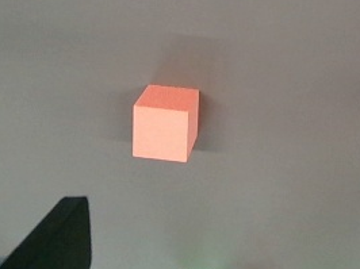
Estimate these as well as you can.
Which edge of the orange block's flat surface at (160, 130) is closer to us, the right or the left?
right
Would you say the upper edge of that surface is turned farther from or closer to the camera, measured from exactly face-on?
closer
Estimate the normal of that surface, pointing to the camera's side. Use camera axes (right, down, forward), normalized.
x=-0.20, y=0.46, z=-0.86
